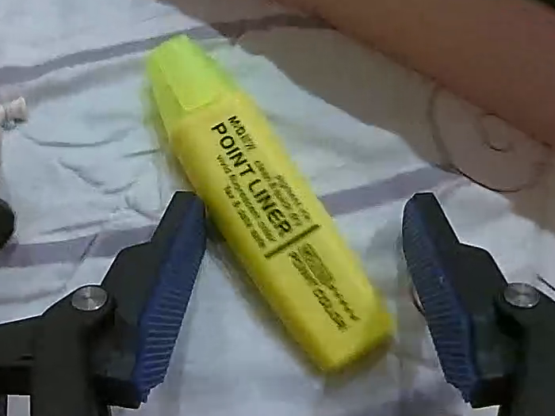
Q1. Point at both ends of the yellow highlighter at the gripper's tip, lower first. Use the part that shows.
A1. (362, 356) and (165, 42)

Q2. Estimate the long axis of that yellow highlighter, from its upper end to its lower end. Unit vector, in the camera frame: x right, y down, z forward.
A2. (0.52, 0.82, -0.25)

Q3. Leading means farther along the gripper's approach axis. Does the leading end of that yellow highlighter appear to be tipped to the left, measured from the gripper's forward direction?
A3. yes

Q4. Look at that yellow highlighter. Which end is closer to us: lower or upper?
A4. lower

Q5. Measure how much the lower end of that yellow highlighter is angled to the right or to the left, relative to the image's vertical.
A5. right by 32°

